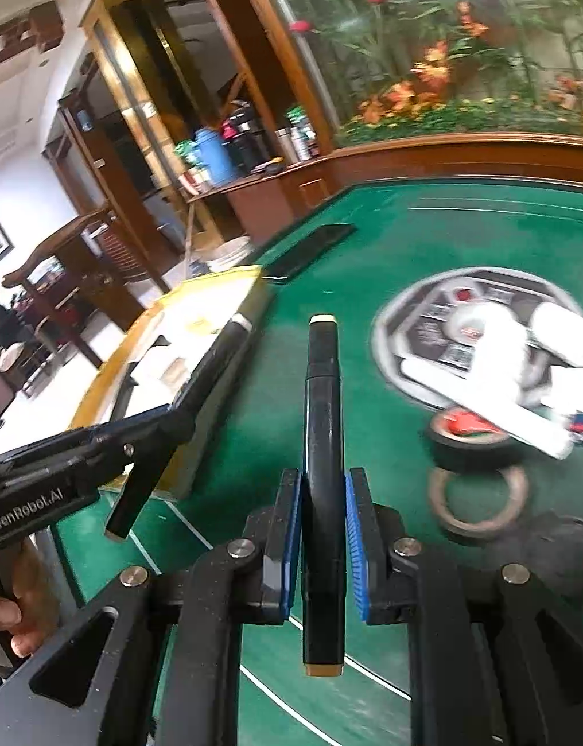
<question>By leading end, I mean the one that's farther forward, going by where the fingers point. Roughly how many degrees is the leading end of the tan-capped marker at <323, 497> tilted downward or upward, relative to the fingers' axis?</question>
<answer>41 degrees upward</answer>
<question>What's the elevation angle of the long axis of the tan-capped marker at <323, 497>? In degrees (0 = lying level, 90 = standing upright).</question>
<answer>10 degrees</answer>
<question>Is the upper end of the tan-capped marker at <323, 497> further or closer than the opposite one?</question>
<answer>Further</answer>
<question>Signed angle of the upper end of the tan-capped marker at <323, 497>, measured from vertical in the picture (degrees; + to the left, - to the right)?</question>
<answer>1</answer>
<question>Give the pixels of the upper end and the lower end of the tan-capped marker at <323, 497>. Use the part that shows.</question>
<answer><321, 315> and <325, 676></answer>
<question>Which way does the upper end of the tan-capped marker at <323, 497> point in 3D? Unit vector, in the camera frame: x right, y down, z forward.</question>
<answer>x=0.04, y=-0.80, z=0.59</answer>
